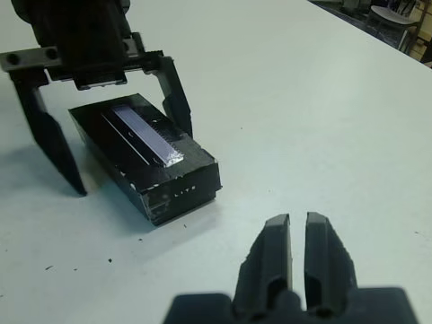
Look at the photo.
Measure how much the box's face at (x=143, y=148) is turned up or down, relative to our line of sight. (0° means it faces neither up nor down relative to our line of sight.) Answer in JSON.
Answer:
{"direction": "up", "degrees": 52}
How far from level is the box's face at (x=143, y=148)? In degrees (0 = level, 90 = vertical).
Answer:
4 deg
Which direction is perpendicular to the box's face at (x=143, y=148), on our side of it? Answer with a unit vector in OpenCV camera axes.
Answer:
(-0.06, -0.75, -0.66)
